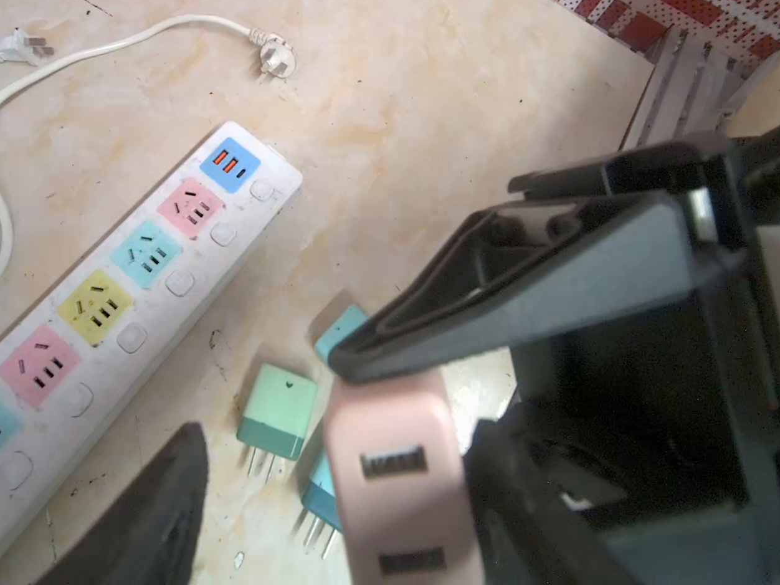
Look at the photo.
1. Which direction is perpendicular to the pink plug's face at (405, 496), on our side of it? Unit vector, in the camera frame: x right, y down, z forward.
x=0.00, y=0.19, z=-0.98
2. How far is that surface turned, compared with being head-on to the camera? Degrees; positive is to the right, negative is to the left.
1
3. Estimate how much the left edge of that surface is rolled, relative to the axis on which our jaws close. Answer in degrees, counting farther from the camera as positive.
8
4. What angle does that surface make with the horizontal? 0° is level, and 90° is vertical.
28°
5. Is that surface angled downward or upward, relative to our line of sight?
down
